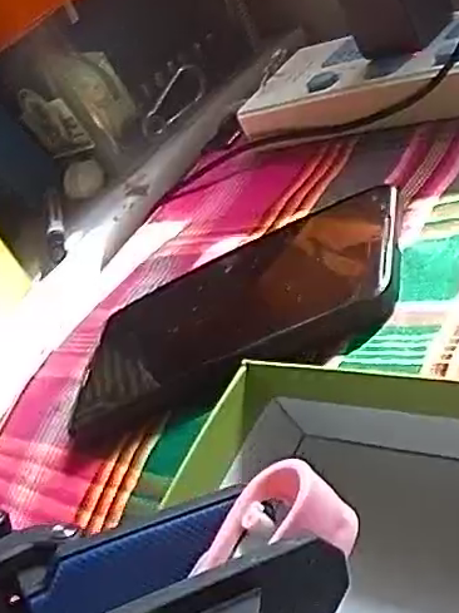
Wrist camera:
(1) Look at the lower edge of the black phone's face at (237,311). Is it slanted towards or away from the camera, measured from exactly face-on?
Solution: towards
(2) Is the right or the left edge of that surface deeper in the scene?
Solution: left
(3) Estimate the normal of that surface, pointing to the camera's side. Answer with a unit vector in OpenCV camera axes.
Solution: [-0.57, -0.68, -0.47]
